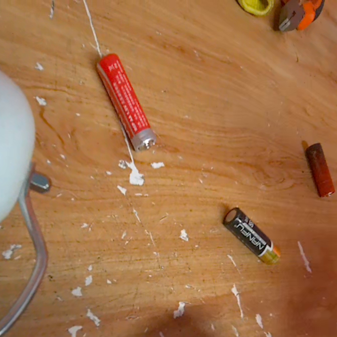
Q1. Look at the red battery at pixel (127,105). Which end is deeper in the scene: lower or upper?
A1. the upper end

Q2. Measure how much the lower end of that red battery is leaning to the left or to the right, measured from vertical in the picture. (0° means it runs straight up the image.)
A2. to the right by 25°

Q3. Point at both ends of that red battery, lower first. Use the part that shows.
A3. (147,149) and (104,56)

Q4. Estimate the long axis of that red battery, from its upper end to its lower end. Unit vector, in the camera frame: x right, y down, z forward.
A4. [0.45, 0.88, -0.17]

